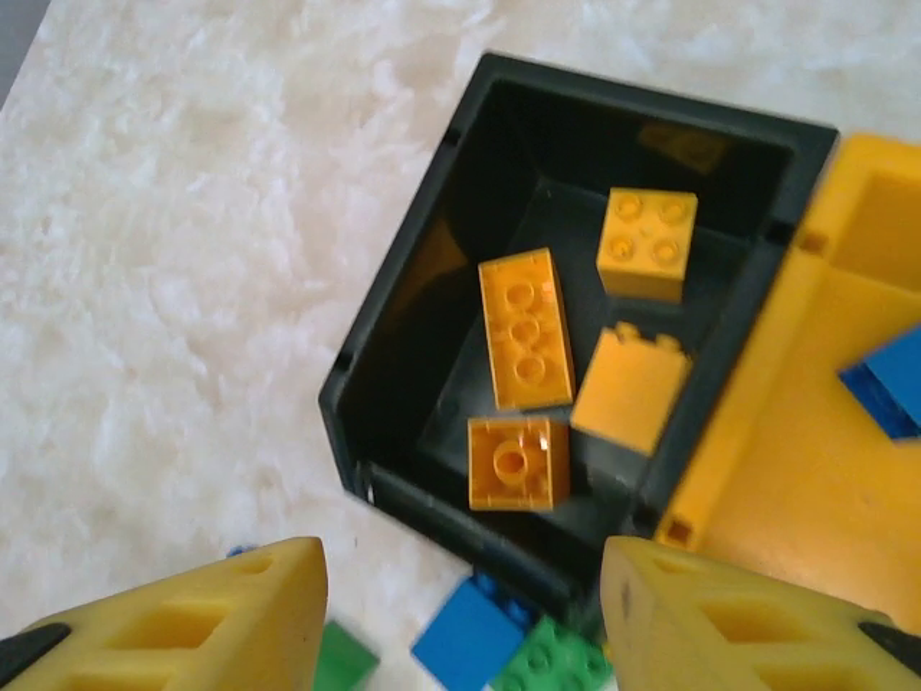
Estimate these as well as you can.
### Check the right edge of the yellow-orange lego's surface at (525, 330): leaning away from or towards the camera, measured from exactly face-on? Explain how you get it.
Normal (right, down, forward): [-0.30, -0.19, -0.93]
Result: Towards.

